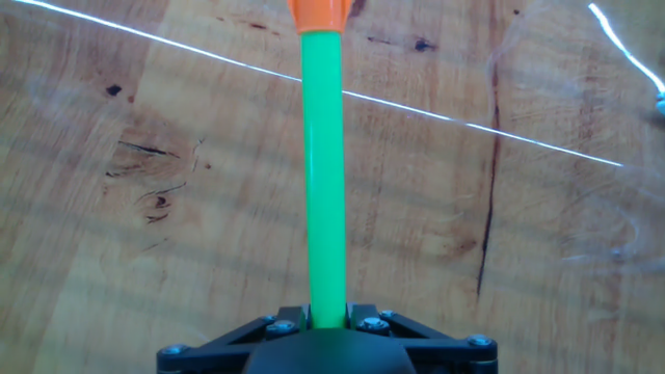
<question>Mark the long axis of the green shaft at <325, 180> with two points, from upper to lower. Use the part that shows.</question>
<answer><320, 32> and <330, 327></answer>
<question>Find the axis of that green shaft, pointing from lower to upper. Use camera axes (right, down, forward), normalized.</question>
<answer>[-0.03, -0.99, -0.10]</answer>
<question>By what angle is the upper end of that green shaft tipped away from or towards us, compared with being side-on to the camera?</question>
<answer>Towards by 5°</answer>
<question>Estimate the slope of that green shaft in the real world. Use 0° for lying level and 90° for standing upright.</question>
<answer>18°</answer>
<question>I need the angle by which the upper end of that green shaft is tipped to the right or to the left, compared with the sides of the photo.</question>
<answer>Left by 2°</answer>
